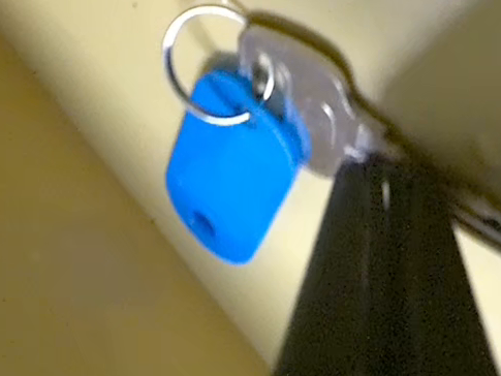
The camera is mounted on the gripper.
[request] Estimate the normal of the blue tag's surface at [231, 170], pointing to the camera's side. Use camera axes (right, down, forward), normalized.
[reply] x=-0.62, y=0.63, z=-0.46
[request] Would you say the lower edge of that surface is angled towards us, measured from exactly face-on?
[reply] no
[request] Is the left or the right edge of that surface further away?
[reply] left
